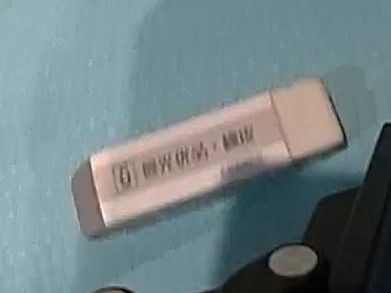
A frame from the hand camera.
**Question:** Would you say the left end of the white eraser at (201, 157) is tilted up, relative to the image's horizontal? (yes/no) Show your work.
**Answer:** Ends: left (72, 205); right (332, 105)
Result: No.

